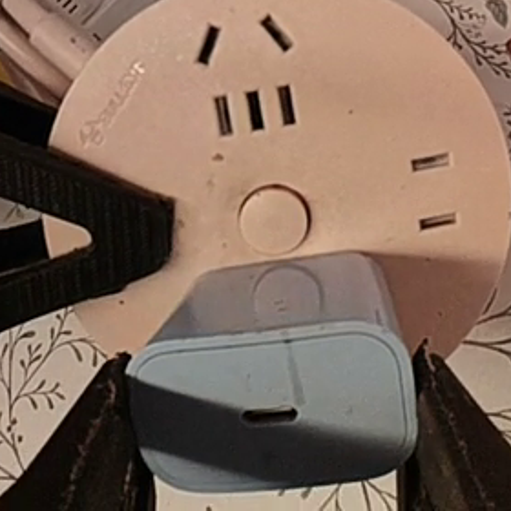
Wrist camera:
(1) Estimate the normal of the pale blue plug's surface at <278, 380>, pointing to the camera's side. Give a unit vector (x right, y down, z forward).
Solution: x=-0.11, y=0.11, z=-0.99
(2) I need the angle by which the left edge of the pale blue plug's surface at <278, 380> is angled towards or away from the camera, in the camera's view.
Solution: Away by 5°
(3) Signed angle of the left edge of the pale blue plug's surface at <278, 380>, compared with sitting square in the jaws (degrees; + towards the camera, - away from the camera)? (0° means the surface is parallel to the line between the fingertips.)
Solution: -5
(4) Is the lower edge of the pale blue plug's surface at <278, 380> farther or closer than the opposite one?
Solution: Farther
